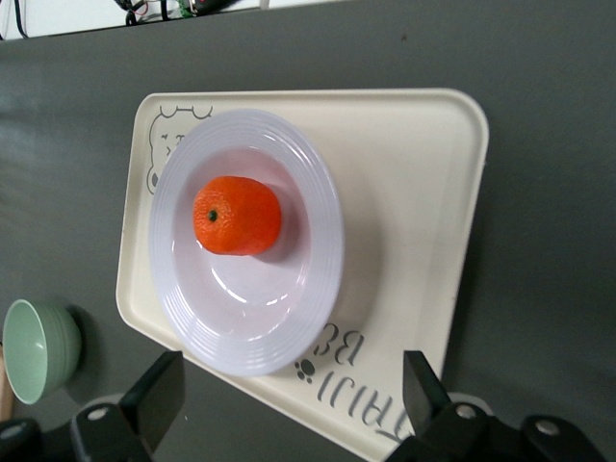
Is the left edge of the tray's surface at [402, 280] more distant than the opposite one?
yes
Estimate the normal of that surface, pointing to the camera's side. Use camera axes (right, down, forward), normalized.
(-0.54, -0.01, -0.84)
